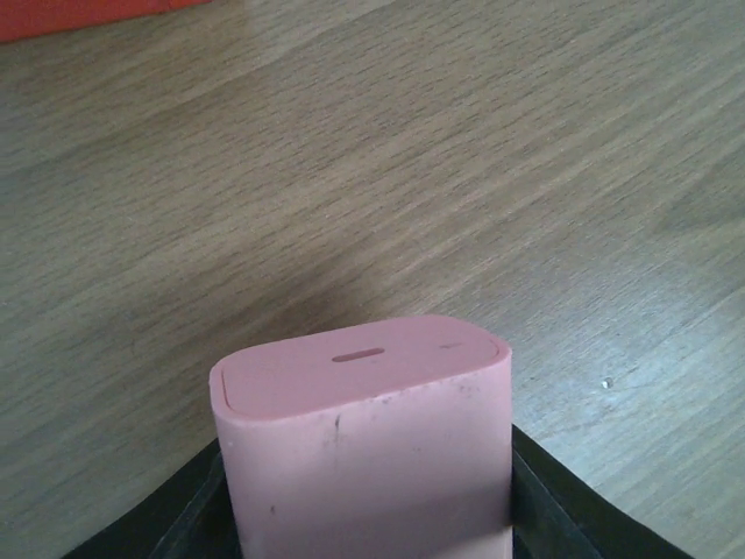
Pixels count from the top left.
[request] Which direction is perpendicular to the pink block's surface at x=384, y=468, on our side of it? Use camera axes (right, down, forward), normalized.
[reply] (0.26, 0.23, -0.94)
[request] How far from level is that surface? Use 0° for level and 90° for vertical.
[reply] 16 degrees.
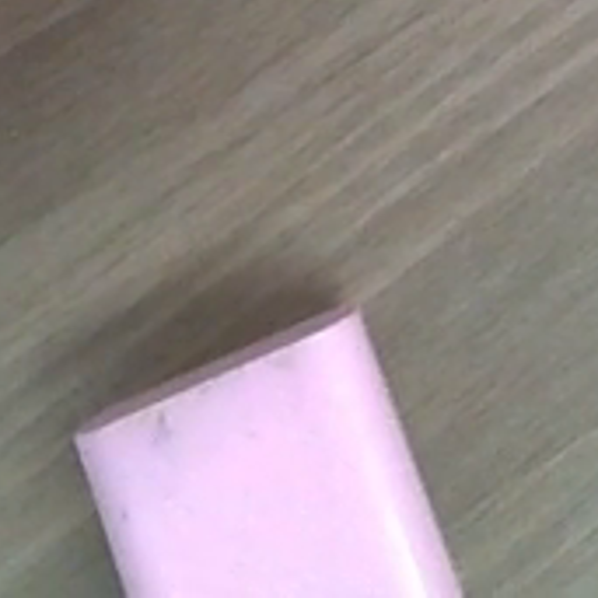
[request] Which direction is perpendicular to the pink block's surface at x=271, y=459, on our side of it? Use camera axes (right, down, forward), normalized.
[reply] (-0.06, 0.08, -1.00)
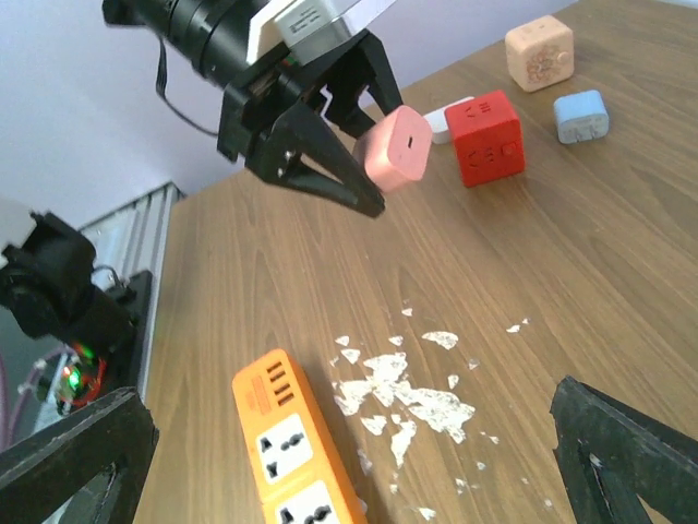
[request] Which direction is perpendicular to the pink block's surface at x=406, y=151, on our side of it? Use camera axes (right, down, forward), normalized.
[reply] (0.63, -0.13, -0.77)
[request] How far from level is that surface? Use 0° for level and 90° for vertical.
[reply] 68 degrees.
